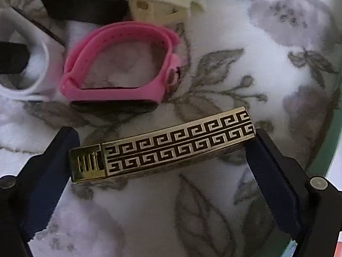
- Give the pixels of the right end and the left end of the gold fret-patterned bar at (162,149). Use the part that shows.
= (252,122) and (69,168)
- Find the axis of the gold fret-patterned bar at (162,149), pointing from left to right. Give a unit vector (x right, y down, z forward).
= (0.97, -0.26, 0.04)
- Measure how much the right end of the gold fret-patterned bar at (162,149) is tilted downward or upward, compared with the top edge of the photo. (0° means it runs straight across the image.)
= Up by 14°
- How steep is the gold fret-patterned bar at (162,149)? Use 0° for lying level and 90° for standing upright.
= 0°
